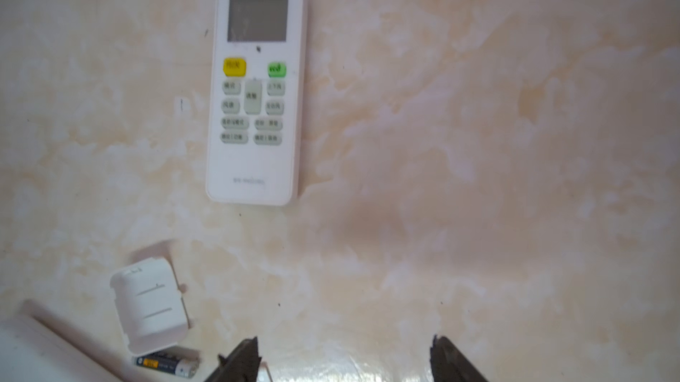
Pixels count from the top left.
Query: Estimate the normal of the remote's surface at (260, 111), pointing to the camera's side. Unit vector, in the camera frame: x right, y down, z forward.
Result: (-0.11, -0.09, -0.99)
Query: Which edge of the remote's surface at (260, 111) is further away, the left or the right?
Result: the left edge
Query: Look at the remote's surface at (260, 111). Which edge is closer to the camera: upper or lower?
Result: the lower edge
